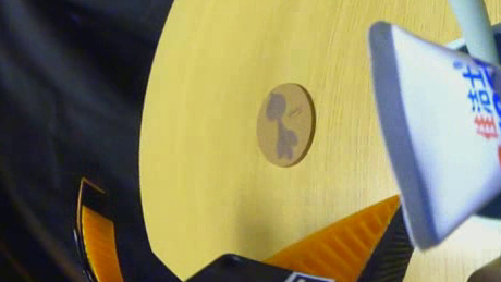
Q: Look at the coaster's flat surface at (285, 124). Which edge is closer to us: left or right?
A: The right edge
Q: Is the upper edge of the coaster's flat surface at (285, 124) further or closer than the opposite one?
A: Further
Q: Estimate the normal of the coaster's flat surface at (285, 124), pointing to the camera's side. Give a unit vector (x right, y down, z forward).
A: x=-0.84, y=-0.12, z=-0.54
